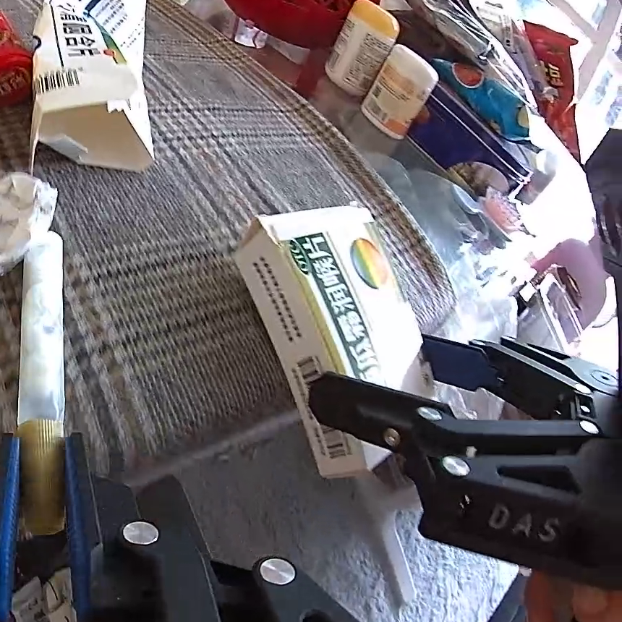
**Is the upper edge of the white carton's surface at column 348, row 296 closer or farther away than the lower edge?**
farther away

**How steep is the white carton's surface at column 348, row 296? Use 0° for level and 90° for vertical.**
11 degrees

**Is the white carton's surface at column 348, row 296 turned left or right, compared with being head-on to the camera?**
right

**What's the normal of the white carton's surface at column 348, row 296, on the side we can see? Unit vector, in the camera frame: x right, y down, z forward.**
[0.61, -0.35, -0.71]

